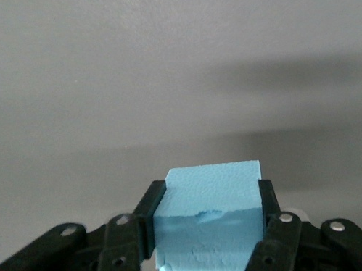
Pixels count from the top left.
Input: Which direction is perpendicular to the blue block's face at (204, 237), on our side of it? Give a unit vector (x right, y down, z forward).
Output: (-0.17, 0.24, -0.96)
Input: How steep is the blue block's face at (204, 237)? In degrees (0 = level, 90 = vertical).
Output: 8 degrees
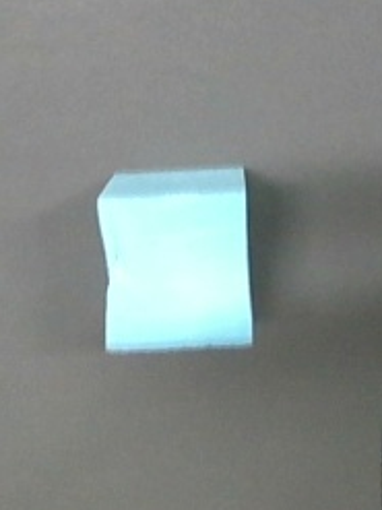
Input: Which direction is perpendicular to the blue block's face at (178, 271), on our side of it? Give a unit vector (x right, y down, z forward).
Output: (-0.11, 0.09, -0.99)
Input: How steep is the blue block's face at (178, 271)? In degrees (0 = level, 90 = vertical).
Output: 10 degrees
